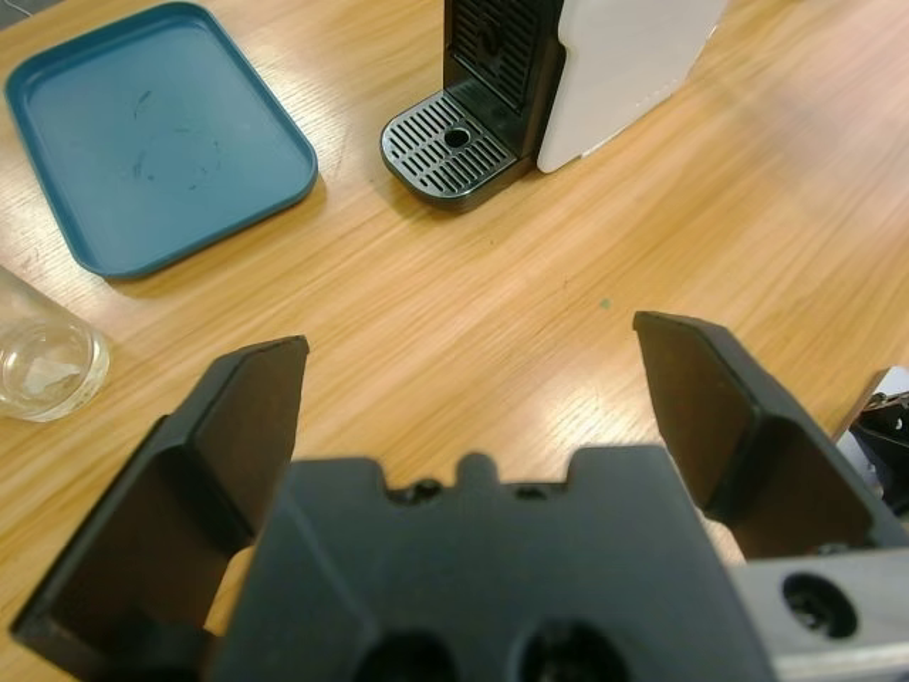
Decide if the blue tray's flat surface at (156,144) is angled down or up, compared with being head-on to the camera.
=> up
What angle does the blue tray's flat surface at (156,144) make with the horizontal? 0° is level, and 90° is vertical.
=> 0°
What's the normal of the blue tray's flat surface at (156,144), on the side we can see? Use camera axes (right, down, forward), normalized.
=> [0.07, -0.37, -0.93]
